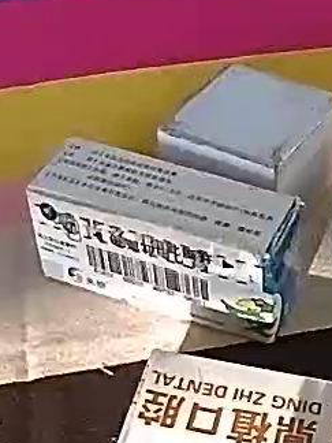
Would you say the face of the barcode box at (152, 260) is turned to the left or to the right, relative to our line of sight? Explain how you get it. Normal (right, down, forward): (-0.45, 0.61, -0.65)
Result: Left
